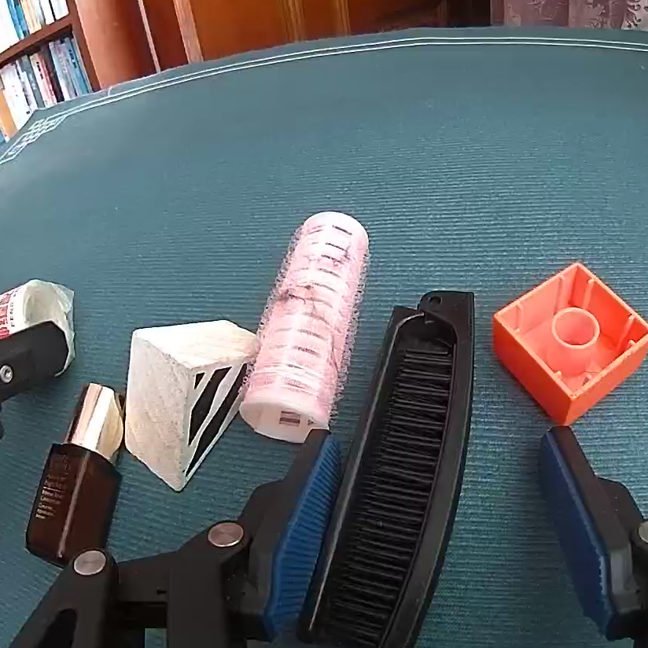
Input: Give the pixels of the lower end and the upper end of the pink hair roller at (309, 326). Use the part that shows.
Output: (284, 442) and (338, 211)
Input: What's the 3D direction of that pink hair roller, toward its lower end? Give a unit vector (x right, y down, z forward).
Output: x=-0.18, y=0.82, z=-0.54
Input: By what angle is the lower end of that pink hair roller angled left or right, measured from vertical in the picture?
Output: left by 13 degrees
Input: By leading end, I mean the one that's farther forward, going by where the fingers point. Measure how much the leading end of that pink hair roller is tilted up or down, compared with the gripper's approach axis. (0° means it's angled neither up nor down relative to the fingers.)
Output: up by 40 degrees
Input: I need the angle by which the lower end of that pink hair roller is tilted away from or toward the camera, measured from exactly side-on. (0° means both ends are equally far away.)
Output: toward the camera by 34 degrees
